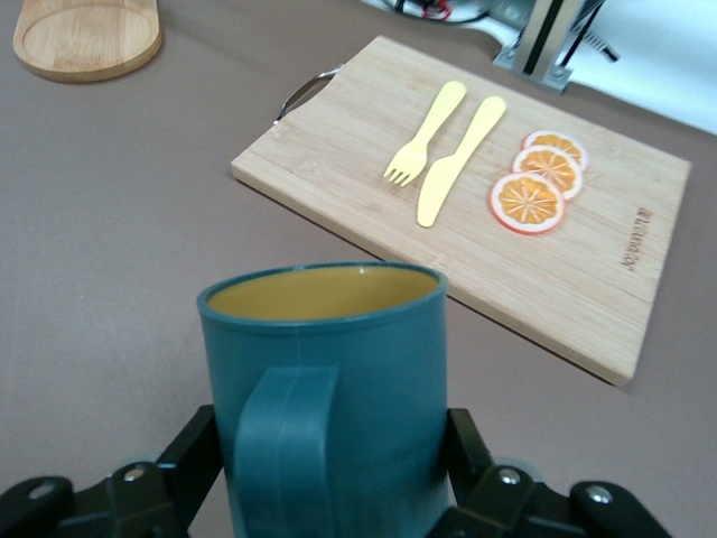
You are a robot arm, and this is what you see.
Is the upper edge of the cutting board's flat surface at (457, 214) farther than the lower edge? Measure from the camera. yep
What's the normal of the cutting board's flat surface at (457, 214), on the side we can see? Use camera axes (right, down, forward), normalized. (0.06, -0.53, -0.84)
